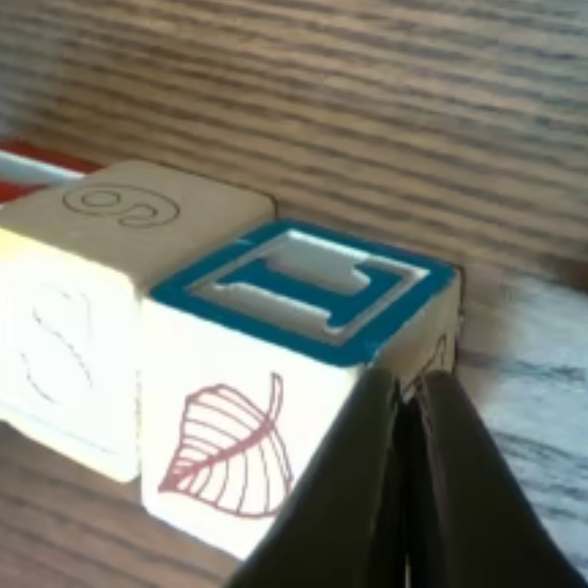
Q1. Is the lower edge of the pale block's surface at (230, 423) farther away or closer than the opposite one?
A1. Farther away

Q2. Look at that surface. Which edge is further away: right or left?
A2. Left

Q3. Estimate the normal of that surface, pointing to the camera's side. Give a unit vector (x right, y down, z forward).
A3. x=-0.55, y=0.36, z=-0.75

